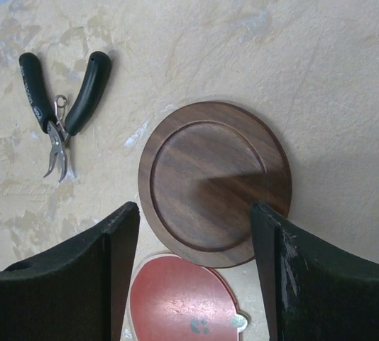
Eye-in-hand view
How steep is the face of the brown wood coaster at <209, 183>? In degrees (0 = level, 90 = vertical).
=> 3°.
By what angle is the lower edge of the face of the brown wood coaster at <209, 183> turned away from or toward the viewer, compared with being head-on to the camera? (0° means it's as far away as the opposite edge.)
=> Away by 8°.
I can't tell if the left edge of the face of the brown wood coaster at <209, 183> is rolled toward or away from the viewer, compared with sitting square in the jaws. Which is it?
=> Away.
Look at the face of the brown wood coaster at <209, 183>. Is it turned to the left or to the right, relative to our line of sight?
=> Left.
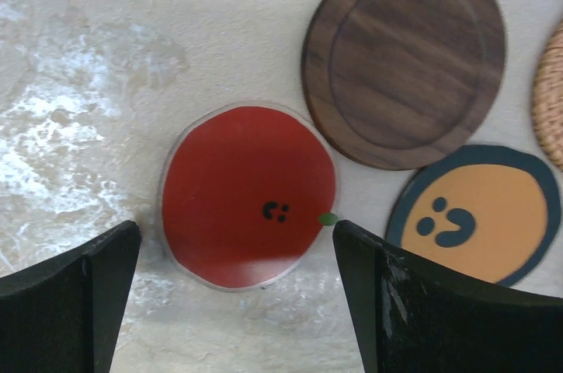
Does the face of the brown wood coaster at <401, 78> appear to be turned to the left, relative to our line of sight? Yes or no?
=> No.
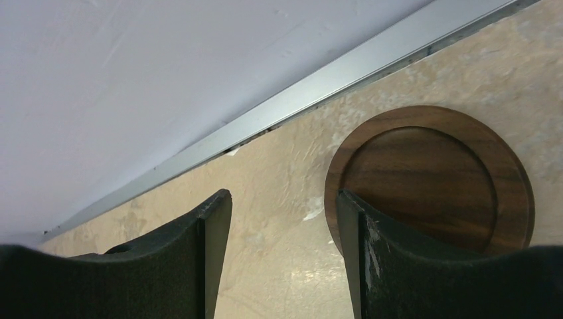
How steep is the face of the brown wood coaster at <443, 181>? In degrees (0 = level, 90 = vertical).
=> 1°.
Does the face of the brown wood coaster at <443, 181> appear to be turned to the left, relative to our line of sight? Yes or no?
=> Yes.
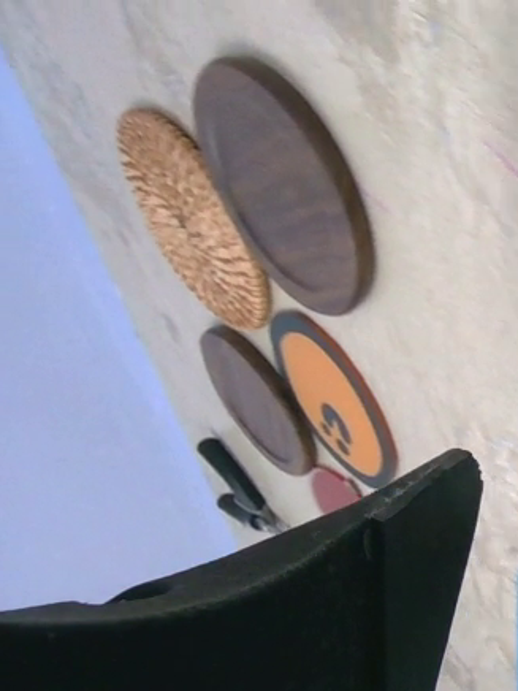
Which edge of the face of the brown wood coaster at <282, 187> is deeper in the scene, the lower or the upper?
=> Lower.
